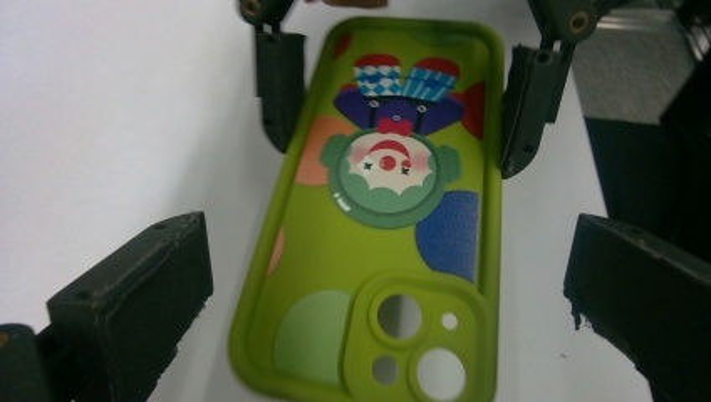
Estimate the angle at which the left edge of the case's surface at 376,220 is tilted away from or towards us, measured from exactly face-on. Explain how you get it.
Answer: Normal (right, down, forward): (-0.09, -0.43, -0.90)
Result: Away from us by 2°.
